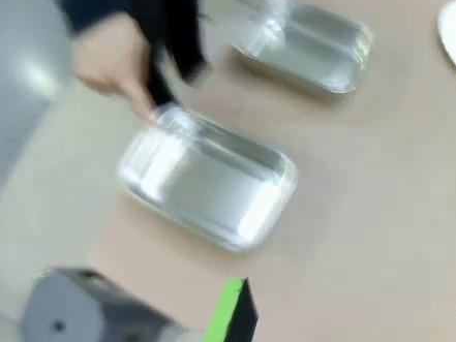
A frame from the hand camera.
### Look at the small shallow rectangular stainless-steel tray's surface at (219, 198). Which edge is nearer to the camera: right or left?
the right edge

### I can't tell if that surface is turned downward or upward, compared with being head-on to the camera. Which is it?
upward

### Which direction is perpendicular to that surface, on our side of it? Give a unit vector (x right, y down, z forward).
[-0.14, -0.37, -0.92]

